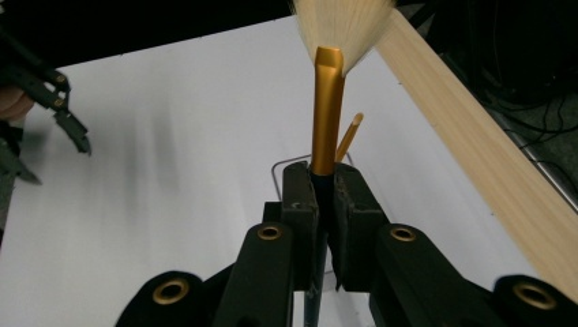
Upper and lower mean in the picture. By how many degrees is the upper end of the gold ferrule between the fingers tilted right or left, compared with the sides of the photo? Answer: right by 5°
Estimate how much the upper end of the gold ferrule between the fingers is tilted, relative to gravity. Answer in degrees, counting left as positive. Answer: 1
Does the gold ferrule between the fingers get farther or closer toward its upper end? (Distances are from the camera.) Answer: closer
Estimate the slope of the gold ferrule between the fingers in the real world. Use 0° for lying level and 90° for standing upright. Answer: 59°
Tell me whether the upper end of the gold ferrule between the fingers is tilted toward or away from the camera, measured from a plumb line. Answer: away
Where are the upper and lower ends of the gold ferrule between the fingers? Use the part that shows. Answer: (332, 47) and (322, 174)
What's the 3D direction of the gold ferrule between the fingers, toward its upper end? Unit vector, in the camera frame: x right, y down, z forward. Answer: x=0.02, y=-0.88, z=-0.47
